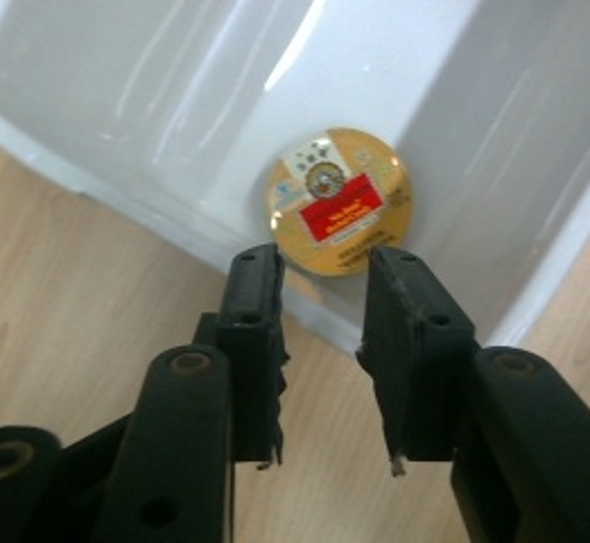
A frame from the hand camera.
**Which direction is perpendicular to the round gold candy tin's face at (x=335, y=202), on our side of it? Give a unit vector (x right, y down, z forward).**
[-0.05, 0.01, -1.00]

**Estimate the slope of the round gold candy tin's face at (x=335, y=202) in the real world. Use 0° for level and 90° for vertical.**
1 deg.

